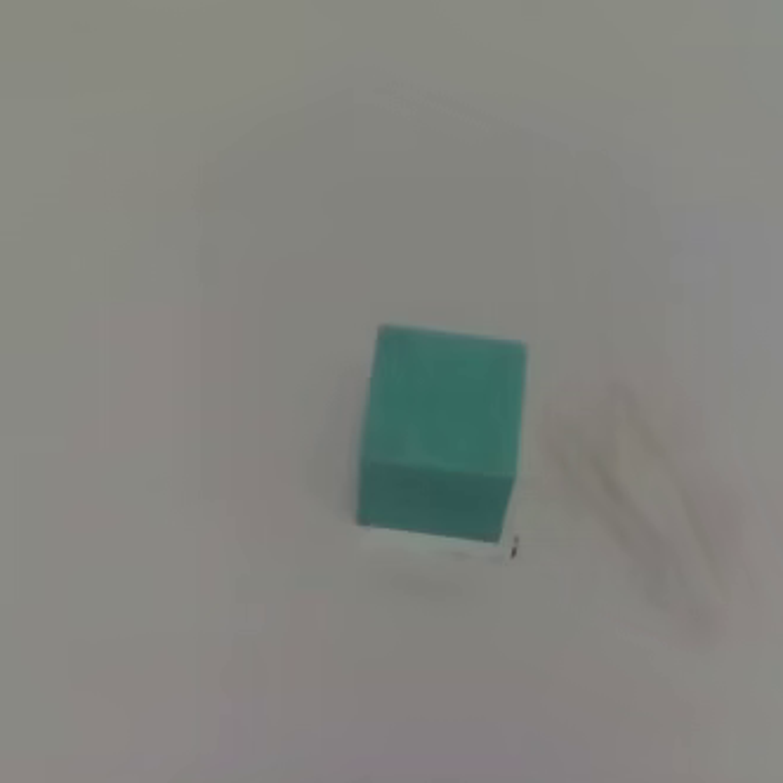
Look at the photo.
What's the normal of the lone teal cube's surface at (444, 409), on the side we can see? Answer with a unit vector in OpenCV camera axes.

x=0.02, y=-0.49, z=-0.87

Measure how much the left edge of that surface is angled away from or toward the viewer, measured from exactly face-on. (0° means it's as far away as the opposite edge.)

Toward by 3°.

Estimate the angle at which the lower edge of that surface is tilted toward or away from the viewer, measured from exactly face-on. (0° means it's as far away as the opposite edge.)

Toward by 29°.

